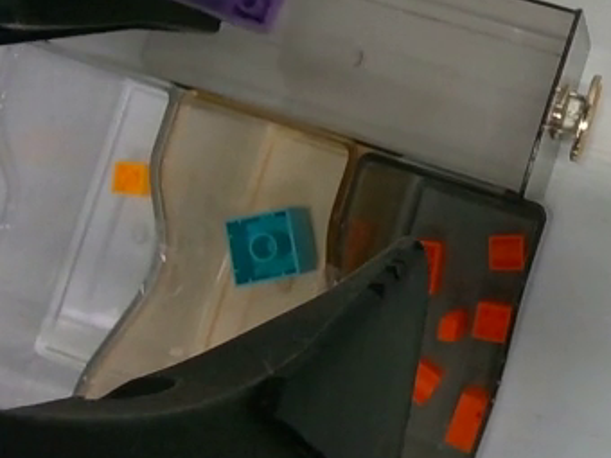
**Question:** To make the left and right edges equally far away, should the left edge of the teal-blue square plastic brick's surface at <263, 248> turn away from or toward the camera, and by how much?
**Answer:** turn it 27 deg toward the camera

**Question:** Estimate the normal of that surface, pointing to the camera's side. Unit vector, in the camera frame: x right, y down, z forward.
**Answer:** (-0.40, 0.00, -0.91)

